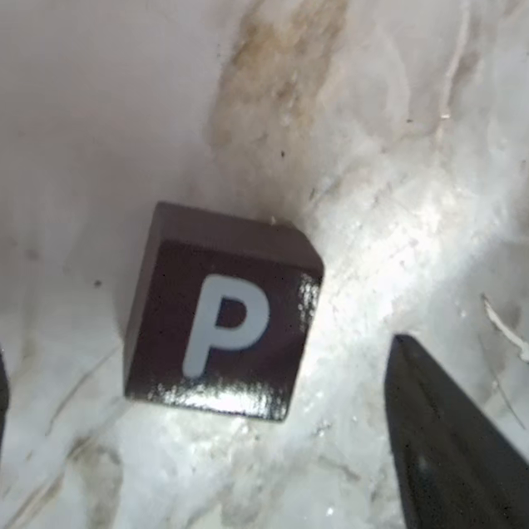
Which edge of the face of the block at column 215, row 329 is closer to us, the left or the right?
the left edge

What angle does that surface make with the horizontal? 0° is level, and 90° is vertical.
2°

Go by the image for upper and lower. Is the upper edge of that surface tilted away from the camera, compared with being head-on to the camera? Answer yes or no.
no

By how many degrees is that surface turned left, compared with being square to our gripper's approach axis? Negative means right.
-6

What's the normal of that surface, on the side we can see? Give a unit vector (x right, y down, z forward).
x=0.21, y=0.42, z=-0.88

